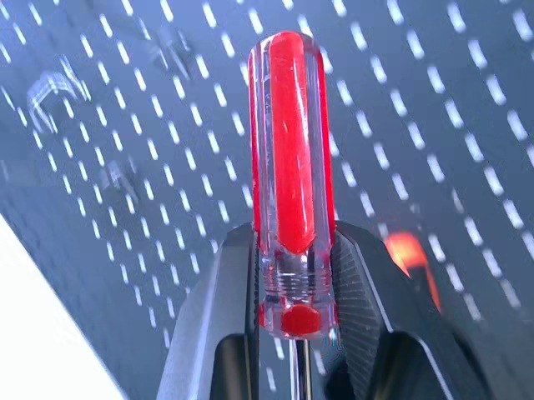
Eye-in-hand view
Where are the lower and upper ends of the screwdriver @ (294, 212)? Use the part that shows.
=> (301, 399) and (286, 31)
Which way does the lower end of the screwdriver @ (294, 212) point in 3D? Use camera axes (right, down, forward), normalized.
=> (0.04, 1.00, -0.05)
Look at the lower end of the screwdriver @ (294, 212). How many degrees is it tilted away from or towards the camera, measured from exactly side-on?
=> 1° towards
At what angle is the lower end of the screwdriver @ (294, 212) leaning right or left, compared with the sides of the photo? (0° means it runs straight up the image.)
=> 2° right
